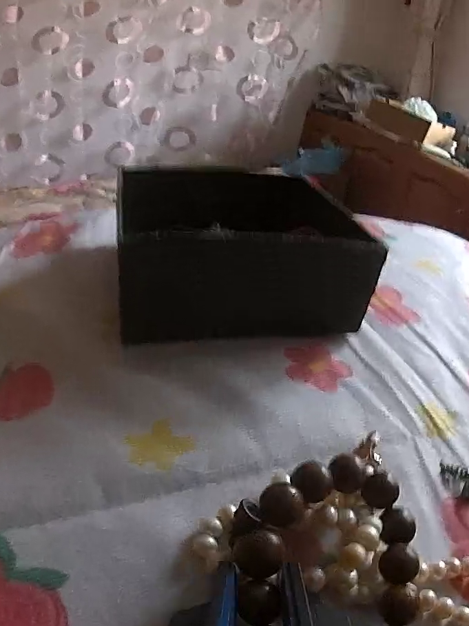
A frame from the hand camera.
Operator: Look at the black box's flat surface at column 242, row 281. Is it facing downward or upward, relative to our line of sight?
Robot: Downward
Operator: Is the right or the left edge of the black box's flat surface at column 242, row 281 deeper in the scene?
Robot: The right edge
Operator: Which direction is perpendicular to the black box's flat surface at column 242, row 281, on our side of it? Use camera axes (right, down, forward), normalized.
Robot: x=0.22, y=0.58, z=-0.78
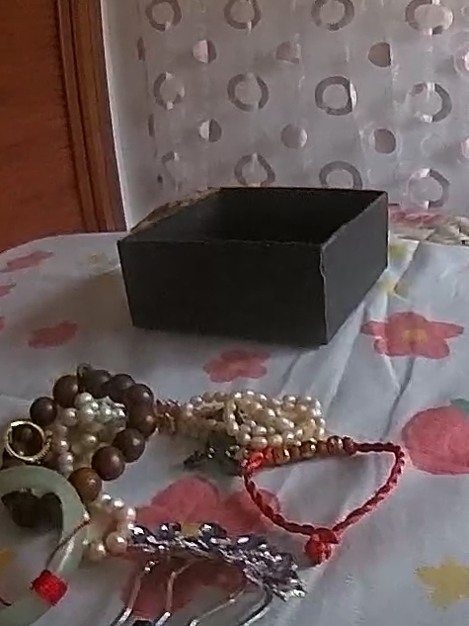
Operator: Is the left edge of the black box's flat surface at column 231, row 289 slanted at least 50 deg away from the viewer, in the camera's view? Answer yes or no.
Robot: No
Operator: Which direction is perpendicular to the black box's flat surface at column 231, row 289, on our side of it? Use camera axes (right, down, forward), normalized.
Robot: x=-0.50, y=0.41, z=-0.77
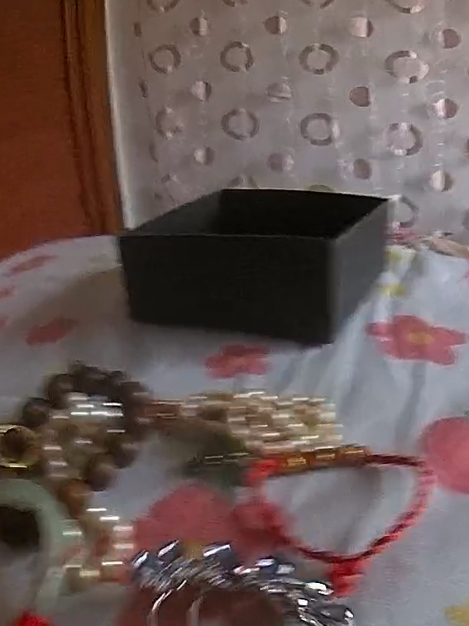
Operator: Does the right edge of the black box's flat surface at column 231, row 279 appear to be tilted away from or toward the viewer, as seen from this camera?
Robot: Toward the viewer
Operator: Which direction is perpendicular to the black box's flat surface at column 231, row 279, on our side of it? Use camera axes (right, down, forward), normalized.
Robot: x=-0.51, y=0.41, z=-0.76
